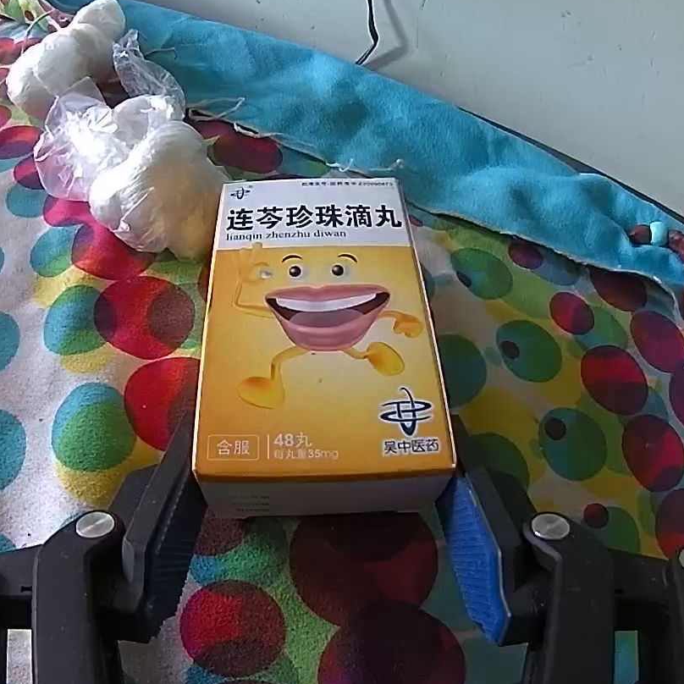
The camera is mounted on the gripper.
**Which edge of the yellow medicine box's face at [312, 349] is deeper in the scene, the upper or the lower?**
Upper.

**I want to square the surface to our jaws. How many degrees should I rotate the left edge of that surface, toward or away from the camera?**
Turn it 1 degree away from the camera.

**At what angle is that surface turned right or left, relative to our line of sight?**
0 degrees.

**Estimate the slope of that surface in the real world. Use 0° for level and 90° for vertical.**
7 degrees.

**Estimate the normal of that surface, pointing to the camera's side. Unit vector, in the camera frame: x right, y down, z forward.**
(0.05, -0.54, -0.84)

